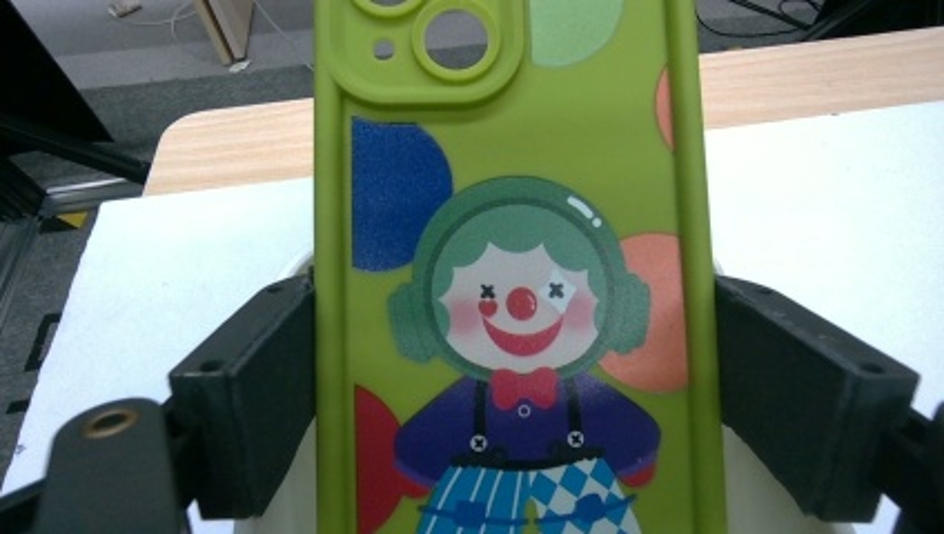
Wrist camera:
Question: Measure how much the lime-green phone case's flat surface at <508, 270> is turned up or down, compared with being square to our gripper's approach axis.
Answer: 21 degrees up.

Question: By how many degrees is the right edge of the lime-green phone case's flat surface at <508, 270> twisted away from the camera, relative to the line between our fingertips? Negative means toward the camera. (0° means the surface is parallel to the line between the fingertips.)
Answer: 2

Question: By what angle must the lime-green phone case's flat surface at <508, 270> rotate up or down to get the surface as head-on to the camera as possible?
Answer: Turn it 3 degrees down.

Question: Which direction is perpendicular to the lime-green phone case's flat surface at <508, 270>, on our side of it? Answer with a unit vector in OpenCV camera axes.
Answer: x=0.03, y=-0.06, z=-1.00

